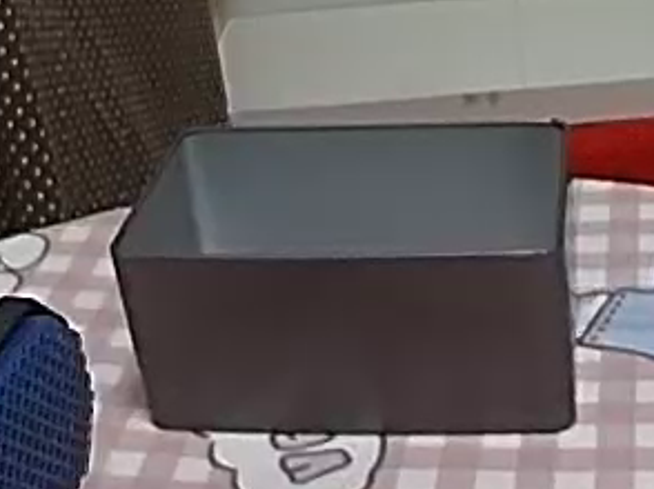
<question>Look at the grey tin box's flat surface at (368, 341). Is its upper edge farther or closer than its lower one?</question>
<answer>Closer</answer>
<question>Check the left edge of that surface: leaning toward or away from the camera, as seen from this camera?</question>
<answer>Away</answer>
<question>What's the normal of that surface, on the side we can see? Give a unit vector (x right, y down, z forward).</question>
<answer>[-0.17, 0.50, -0.85]</answer>
